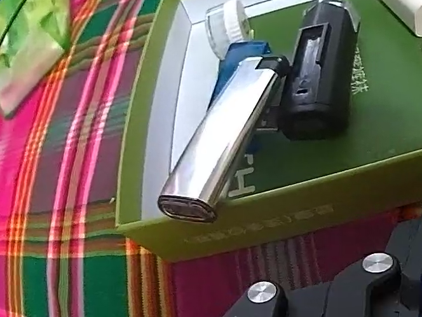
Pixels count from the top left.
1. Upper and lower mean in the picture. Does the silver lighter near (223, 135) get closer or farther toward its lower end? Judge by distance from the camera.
Closer.
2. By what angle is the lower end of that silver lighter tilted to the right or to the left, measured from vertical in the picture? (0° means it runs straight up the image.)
To the left by 29 degrees.
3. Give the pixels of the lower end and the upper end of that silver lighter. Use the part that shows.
(180, 224) and (275, 50)
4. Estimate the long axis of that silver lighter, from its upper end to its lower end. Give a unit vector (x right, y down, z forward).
x=-0.42, y=0.71, z=-0.57
